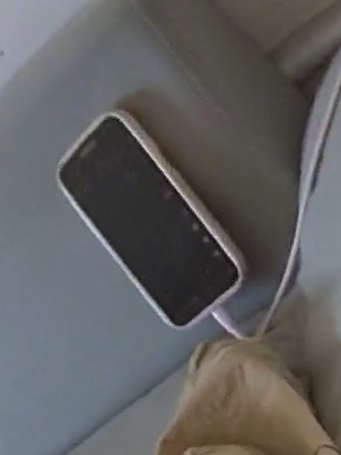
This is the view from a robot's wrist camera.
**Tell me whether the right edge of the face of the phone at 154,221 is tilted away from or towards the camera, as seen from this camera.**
towards the camera

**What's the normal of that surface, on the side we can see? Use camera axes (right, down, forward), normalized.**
(-0.48, 0.24, -0.84)

